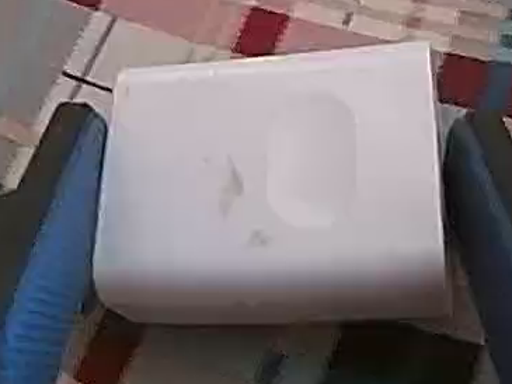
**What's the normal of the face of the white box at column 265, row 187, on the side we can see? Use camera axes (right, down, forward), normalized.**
x=-0.21, y=-0.34, z=-0.92

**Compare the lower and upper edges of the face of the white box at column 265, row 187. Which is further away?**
upper

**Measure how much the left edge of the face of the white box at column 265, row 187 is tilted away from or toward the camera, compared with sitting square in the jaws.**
12 deg away

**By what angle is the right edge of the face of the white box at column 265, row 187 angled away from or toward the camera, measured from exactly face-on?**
13 deg toward

